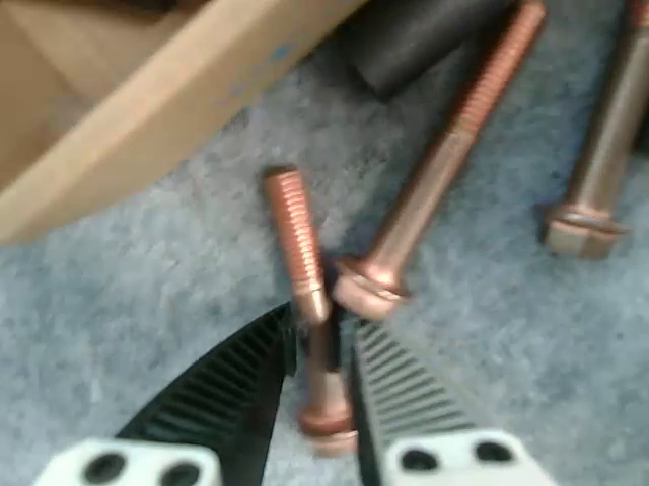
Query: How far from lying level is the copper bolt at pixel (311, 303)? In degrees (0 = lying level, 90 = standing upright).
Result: 1 degree
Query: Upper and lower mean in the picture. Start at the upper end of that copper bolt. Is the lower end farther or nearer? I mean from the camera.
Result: farther
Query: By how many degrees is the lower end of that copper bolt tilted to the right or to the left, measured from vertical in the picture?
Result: to the right by 10 degrees
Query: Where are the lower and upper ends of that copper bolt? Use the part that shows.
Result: (338, 452) and (286, 167)
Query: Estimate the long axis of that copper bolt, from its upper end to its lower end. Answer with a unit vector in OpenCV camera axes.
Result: (0.16, 0.95, 0.28)
